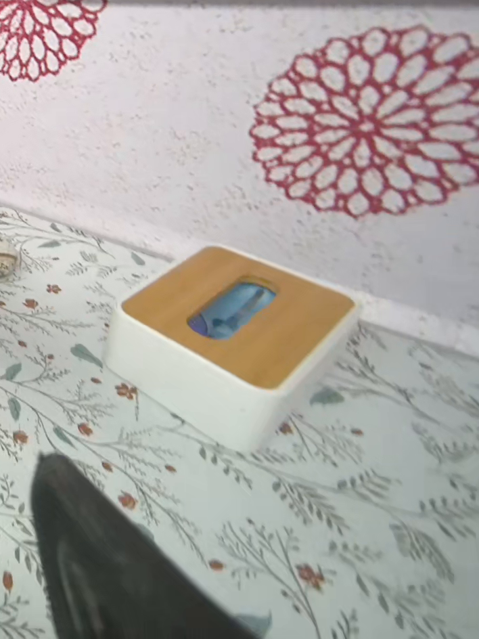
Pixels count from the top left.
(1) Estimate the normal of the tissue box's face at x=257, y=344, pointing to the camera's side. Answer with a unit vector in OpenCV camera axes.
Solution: [0.28, -0.80, -0.52]
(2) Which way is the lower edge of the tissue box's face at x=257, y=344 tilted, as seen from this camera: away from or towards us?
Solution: Towards us.
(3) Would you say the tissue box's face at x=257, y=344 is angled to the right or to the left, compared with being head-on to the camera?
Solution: To the right.
